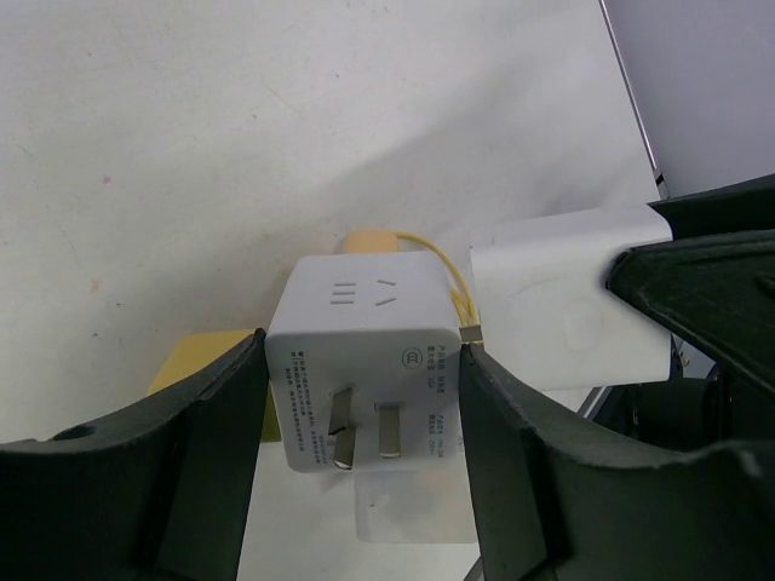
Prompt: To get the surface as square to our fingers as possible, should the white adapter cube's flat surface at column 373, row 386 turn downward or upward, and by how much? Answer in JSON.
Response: {"turn": "down", "degrees": 31}

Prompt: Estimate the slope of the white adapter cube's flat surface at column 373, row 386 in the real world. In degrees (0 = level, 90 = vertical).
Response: 46 degrees.

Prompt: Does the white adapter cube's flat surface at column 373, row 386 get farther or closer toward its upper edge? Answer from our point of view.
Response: Closer.

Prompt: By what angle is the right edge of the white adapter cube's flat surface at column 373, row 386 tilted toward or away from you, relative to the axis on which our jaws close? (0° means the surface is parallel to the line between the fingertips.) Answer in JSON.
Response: {"direction": "toward", "degrees": 1}

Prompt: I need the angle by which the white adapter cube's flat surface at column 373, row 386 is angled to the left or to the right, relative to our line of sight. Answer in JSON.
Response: {"direction": "left", "degrees": 3}

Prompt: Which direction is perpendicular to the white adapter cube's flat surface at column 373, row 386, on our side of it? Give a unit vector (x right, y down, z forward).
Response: (-0.02, 0.33, -0.94)

